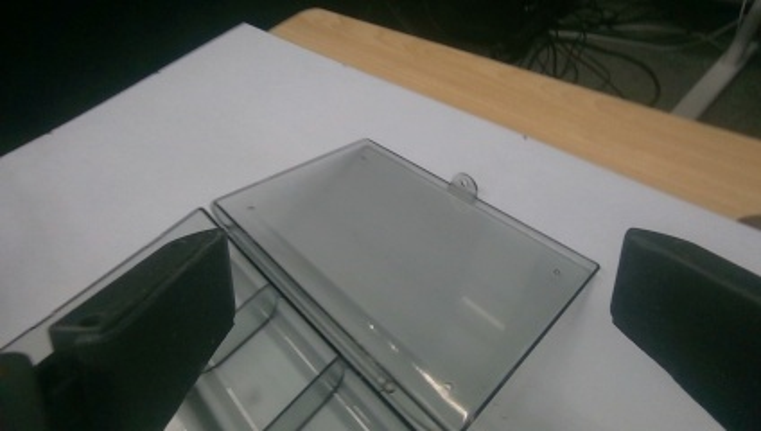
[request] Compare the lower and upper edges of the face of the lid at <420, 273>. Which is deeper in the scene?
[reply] The upper edge.
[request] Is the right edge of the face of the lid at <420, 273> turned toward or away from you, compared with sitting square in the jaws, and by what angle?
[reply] 10° toward me.
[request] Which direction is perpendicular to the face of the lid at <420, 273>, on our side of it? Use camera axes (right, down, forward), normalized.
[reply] x=-0.17, y=-0.62, z=-0.76
